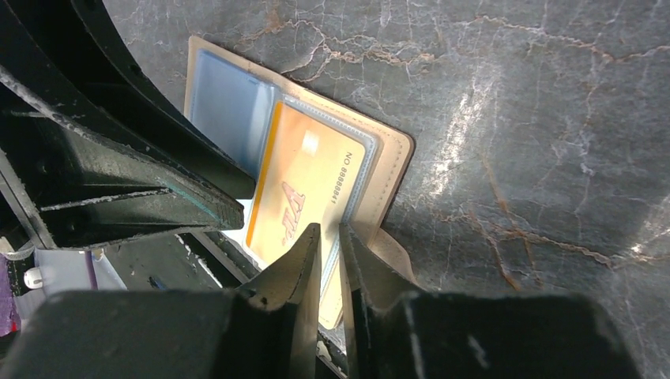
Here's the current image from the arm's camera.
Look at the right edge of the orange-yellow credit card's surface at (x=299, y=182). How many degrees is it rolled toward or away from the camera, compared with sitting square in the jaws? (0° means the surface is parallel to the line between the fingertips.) Toward the camera by 37°.
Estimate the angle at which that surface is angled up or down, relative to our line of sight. Down by 6°.
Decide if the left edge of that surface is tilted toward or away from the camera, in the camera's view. Away from the camera.
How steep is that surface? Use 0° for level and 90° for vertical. 2°.
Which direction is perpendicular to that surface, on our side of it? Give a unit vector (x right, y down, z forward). x=-0.61, y=0.09, z=-0.79
